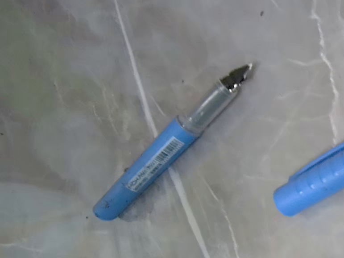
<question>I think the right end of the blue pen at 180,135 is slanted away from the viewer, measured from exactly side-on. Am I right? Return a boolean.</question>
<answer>False</answer>
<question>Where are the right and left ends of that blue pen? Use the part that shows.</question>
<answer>252,63 and 97,217</answer>
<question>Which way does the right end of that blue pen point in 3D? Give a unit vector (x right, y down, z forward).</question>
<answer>[0.56, -0.65, -0.51]</answer>
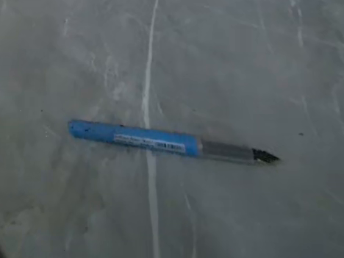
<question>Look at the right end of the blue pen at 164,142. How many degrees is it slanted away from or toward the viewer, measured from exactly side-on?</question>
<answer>Away from the viewer by 2 deg.</answer>
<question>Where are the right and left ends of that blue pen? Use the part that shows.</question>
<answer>278,160 and 69,127</answer>
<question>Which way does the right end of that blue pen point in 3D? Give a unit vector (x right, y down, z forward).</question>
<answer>[1.00, 0.01, 0.05]</answer>
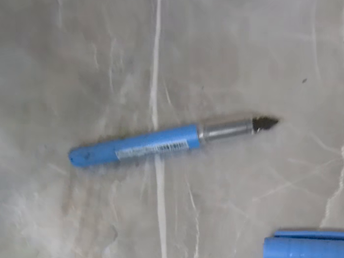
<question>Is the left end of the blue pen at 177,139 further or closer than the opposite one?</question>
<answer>Further.</answer>
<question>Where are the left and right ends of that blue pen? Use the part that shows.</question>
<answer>69,159 and 277,120</answer>
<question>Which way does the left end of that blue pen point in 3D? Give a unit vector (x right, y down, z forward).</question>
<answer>[-0.94, 0.20, 0.29]</answer>
